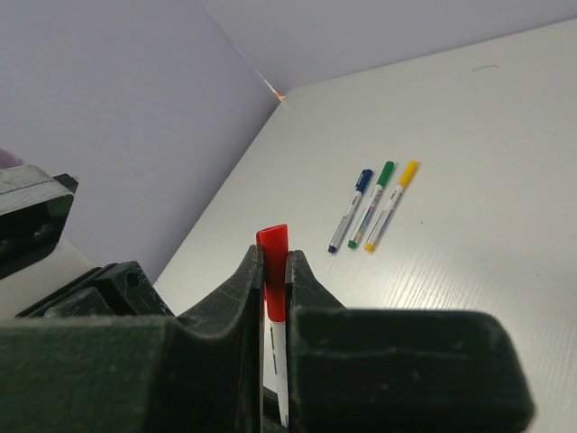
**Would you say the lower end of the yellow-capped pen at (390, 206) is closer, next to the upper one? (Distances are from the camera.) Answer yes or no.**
Yes

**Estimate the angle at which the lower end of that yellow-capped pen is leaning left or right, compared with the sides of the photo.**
Left by 28 degrees

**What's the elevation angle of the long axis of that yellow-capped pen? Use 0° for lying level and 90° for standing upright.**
0 degrees

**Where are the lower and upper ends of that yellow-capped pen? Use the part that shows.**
(367, 250) and (414, 160)

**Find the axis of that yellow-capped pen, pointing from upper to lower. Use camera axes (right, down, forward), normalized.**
(-0.51, 0.82, -0.25)

